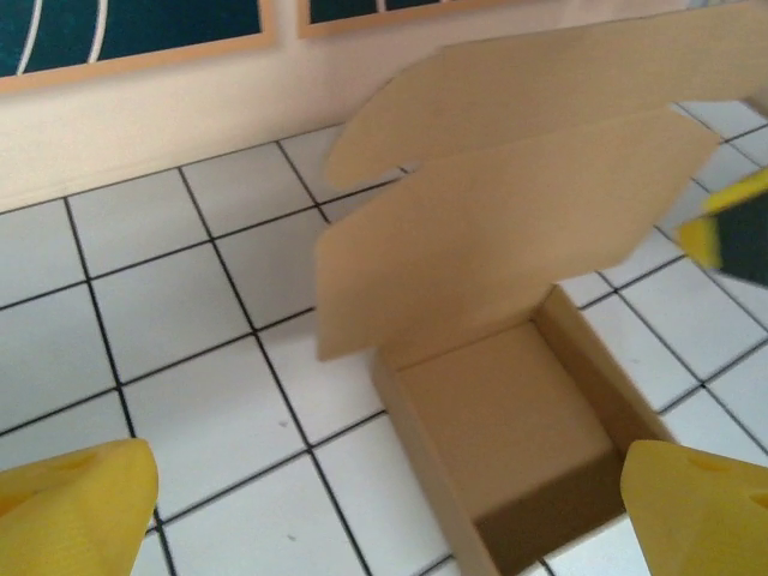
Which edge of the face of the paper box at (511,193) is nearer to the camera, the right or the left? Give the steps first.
Normal (right, down, forward): [0.39, 0.79, -0.47]
Result: left
